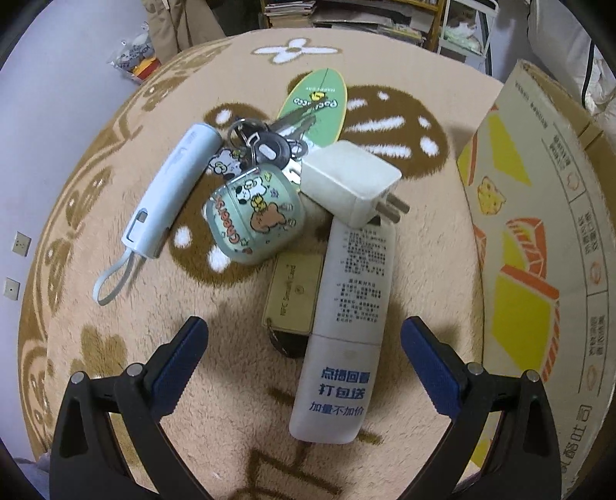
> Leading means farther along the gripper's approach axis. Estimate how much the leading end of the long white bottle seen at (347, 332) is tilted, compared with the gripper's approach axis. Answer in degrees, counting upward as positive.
57
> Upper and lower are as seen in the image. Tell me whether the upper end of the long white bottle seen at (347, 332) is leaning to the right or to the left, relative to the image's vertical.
Right
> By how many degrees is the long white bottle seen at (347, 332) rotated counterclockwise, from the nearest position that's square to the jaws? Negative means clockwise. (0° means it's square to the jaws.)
-13
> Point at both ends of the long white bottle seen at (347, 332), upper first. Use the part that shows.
(364, 217) and (321, 444)
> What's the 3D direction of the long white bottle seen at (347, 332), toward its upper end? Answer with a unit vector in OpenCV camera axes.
x=0.19, y=-0.93, z=0.31
